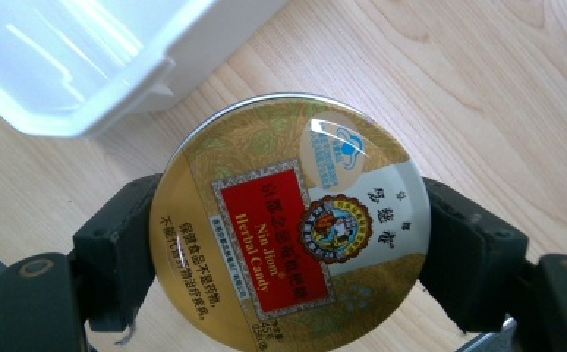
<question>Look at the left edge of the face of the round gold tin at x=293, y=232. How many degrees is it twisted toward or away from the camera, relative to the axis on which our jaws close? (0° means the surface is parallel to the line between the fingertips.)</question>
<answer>0 degrees</answer>
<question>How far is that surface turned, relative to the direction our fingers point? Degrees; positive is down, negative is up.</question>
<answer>-1</answer>
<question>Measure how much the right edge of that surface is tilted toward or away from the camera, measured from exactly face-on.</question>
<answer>away by 8 degrees</answer>
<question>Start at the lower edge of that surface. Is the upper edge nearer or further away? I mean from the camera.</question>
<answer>nearer</answer>
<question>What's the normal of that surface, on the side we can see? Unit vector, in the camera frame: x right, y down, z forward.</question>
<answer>x=0.09, y=0.29, z=-0.95</answer>
